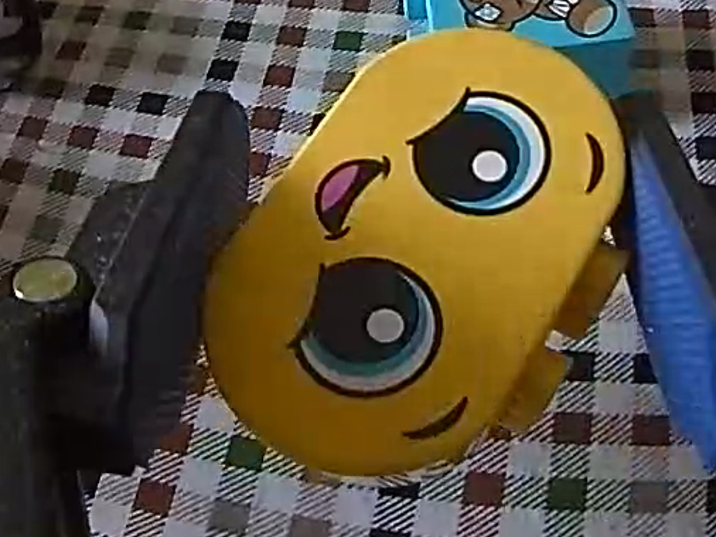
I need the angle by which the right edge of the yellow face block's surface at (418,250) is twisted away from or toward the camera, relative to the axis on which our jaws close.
Toward the camera by 2 degrees

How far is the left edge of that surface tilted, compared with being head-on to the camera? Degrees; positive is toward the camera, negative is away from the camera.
-2

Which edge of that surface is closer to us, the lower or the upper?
The lower edge

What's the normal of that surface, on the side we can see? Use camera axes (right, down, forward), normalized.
(-0.09, -0.28, -0.95)

